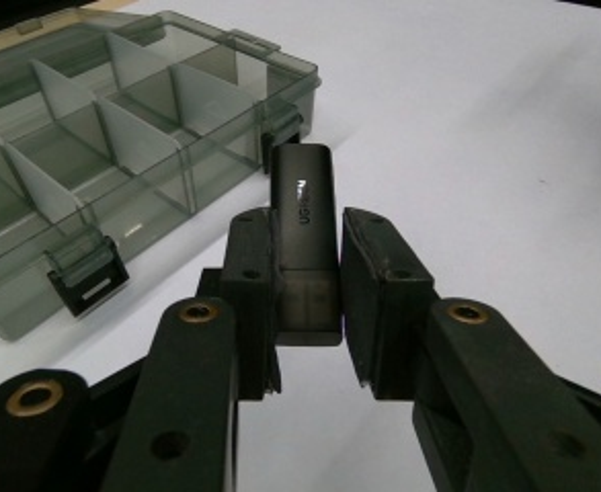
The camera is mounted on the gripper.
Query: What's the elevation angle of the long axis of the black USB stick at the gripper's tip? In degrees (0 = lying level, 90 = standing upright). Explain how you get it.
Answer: Ends: lower column 311, row 344; upper column 300, row 143
Axis, upper to lower (right, down, forward): x=0.05, y=0.90, z=-0.44
Up: x=0.04, y=-0.67, z=-0.74
Result: 16 deg.
